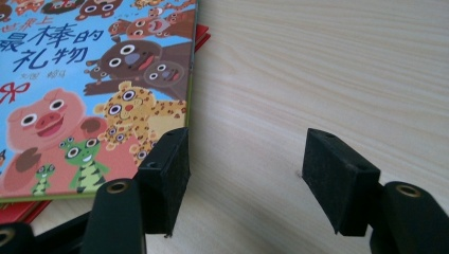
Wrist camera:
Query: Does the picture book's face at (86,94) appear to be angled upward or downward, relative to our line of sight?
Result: up
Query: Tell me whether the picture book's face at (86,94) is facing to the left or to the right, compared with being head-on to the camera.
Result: left
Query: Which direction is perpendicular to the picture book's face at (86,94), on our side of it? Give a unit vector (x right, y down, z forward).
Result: [-0.09, -0.57, -0.82]
